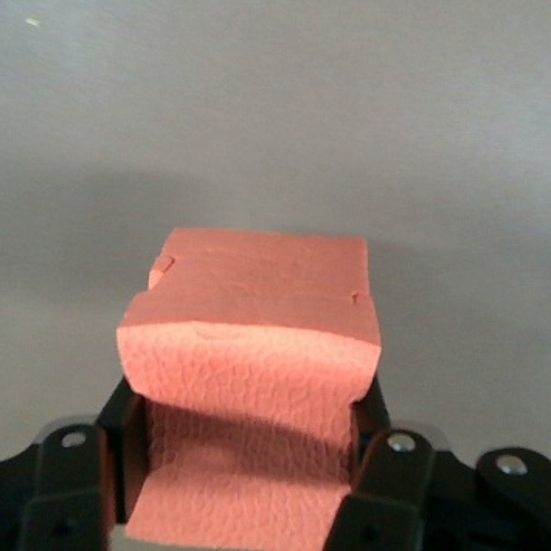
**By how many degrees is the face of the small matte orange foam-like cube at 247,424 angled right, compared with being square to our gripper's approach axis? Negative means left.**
-2

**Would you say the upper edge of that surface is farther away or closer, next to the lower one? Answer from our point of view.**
closer

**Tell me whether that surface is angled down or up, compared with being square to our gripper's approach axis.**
down

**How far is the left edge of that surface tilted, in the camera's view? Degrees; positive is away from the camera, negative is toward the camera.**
7

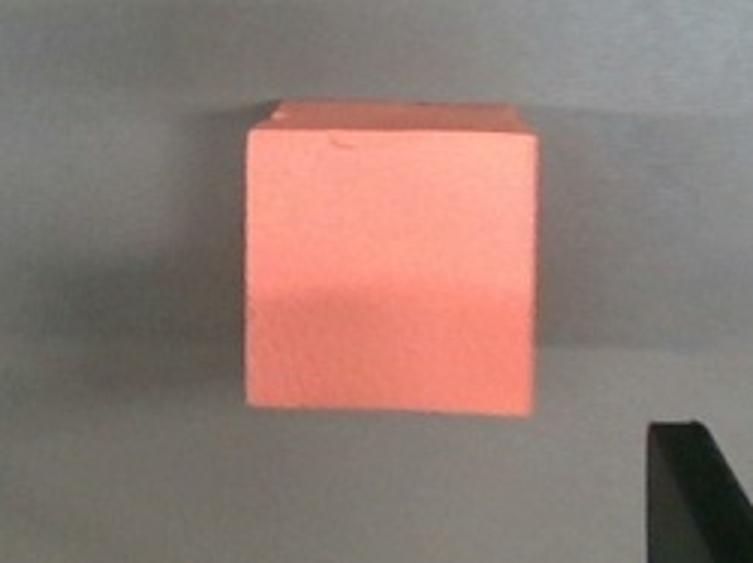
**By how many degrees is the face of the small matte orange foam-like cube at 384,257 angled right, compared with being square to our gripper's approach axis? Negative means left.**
-5

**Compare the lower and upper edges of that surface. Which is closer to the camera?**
the upper edge

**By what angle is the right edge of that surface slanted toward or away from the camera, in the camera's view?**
5 degrees toward the camera

